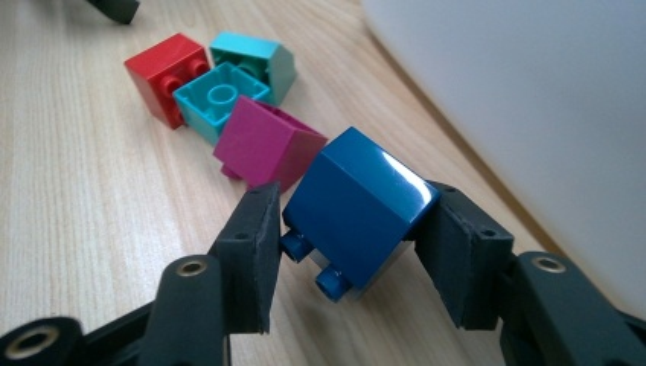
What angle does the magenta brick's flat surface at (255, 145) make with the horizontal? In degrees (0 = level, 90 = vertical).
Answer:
43 degrees
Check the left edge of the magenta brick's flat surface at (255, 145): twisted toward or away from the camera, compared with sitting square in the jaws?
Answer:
away
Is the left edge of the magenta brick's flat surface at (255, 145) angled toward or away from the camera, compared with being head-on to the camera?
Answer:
away
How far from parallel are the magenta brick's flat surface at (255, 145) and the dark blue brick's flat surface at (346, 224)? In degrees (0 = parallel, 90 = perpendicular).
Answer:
4 degrees
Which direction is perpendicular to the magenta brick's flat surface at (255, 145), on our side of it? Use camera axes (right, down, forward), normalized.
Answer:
(-0.43, 0.01, -0.90)
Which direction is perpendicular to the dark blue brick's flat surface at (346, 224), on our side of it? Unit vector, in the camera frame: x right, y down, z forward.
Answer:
(-0.46, 0.06, -0.89)
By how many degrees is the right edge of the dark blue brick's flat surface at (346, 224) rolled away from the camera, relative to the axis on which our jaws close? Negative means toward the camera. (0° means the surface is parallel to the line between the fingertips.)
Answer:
-28
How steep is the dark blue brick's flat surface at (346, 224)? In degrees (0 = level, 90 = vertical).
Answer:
46 degrees
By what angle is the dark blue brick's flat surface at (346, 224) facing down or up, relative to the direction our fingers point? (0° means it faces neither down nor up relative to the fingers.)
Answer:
14 degrees up
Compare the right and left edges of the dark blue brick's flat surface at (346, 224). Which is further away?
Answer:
left
